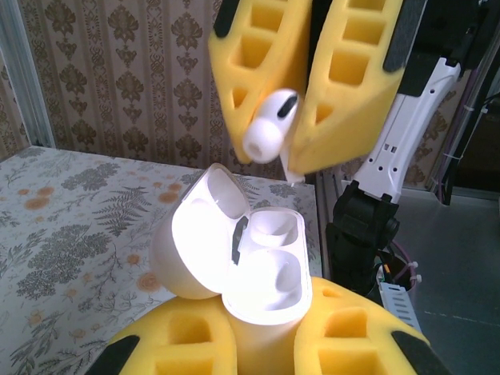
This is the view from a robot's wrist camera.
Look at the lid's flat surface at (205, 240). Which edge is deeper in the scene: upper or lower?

upper

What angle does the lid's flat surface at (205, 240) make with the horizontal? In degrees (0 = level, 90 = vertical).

51°

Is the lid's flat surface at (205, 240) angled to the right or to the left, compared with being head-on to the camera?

right

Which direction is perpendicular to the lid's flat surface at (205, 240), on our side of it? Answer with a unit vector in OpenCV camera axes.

x=0.82, y=-0.50, z=-0.27

